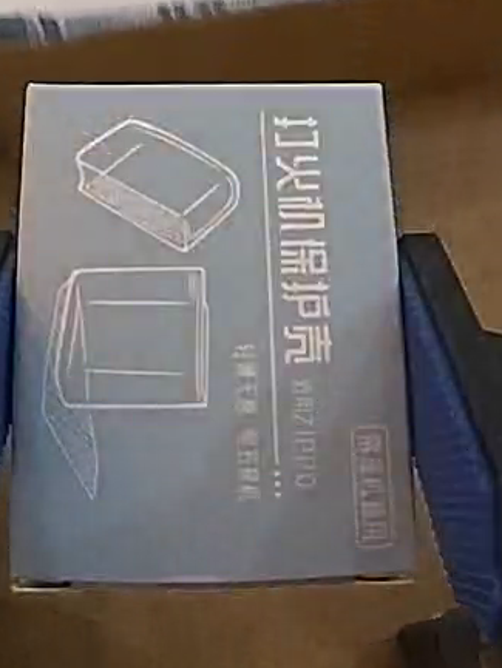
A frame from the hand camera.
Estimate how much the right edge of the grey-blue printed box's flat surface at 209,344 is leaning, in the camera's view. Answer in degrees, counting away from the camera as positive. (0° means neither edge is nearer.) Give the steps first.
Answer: Normal (right, down, forward): [0.06, -0.17, -0.98]
Result: 1
